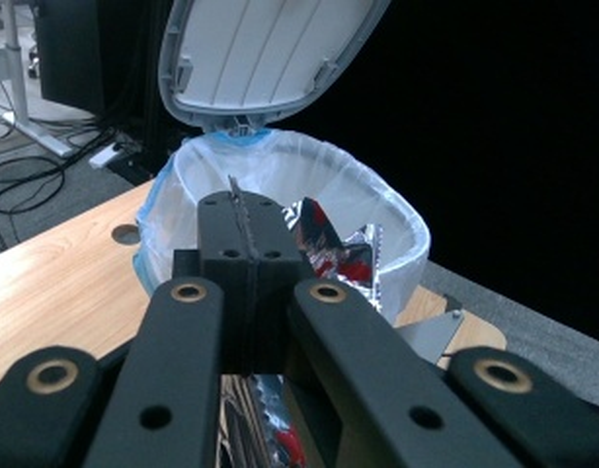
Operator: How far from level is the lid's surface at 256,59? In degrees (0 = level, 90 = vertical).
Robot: 71 degrees.
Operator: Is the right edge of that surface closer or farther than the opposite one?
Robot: Farther.
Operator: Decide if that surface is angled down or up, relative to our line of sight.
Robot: Down.
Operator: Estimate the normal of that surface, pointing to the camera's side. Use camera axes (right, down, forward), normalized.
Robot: x=0.43, y=0.83, z=-0.34
